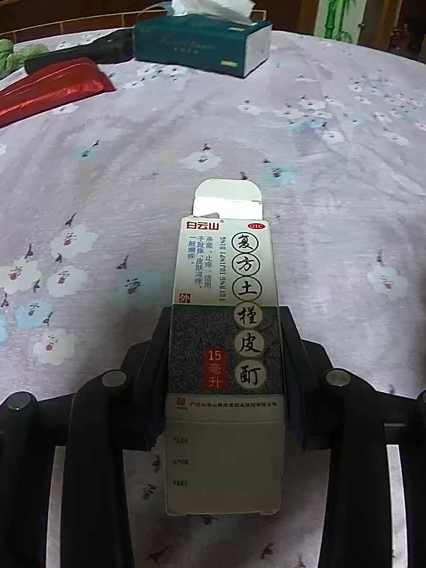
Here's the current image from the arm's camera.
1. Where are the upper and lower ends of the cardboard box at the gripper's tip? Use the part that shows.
<224, 179> and <225, 517>
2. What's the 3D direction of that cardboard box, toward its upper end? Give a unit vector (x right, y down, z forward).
[0.02, -0.87, 0.50]
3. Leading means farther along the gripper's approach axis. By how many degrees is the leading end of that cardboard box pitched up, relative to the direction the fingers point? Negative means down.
35
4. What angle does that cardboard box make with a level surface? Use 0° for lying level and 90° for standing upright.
2 degrees.
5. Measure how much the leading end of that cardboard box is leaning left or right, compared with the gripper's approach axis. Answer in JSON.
{"direction": "none", "degrees": 0}
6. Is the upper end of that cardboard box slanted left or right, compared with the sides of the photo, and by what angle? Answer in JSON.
{"direction": "none", "degrees": 0}
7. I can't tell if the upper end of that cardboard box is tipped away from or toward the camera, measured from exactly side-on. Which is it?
Away.
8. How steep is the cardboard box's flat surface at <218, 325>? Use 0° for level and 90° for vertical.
1 degree.
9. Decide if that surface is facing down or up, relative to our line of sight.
Up.
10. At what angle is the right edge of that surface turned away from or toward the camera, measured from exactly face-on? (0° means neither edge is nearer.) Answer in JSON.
{"direction": "away", "degrees": 2}
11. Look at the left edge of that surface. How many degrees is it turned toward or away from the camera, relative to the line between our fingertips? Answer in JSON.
{"direction": "toward", "degrees": 2}
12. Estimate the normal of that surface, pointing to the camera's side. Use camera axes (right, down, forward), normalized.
[0.02, -0.51, -0.86]
